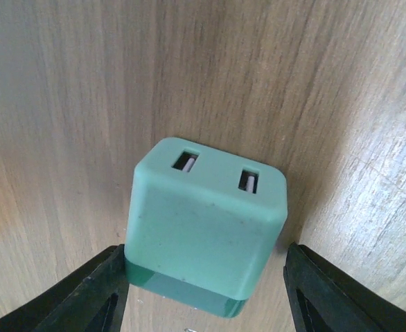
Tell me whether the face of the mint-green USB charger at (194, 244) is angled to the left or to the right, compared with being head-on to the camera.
Left.
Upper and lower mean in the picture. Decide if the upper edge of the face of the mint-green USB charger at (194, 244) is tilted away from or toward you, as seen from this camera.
Toward.
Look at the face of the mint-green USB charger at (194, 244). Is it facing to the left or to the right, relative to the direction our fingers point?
Left.
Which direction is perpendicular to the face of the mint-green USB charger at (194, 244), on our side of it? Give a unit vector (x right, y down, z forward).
[-0.22, 0.41, -0.89]
